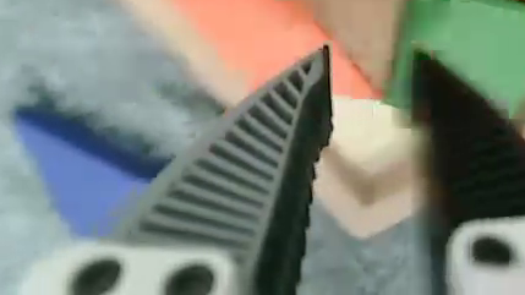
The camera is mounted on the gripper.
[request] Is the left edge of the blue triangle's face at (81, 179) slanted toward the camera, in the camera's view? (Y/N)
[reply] N
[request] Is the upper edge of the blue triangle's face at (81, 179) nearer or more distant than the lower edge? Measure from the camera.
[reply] Nearer.
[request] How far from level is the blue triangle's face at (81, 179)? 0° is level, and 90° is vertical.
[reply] 1°.
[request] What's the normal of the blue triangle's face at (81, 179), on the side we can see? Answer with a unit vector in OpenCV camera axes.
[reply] [-0.16, 0.63, -0.76]
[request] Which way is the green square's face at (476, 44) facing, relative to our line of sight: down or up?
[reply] Down.
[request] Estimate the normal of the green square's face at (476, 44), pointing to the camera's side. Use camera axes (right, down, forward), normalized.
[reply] [-0.16, 0.66, -0.73]
